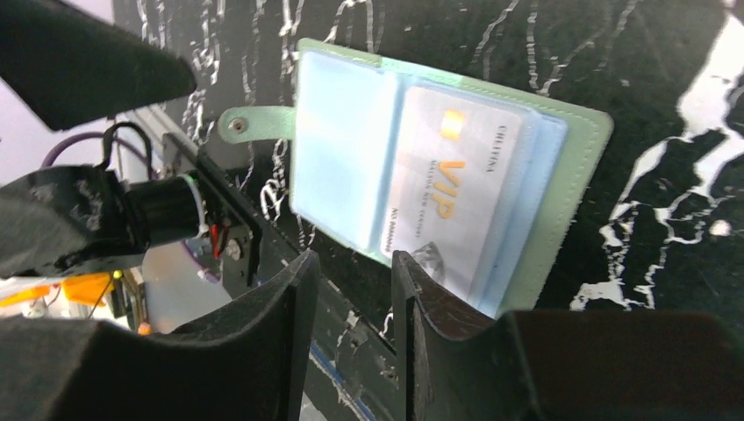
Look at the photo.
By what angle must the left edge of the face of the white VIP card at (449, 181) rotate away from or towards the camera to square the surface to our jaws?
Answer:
Turn it towards the camera by 46°.
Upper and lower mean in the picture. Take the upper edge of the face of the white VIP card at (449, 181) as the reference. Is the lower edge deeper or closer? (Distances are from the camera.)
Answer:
Deeper.
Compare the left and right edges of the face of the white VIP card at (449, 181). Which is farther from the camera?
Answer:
Left.
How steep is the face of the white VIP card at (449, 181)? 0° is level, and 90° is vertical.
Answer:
1°.
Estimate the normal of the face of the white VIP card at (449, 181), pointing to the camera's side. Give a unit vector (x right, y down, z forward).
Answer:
x=-0.71, y=0.20, z=-0.67
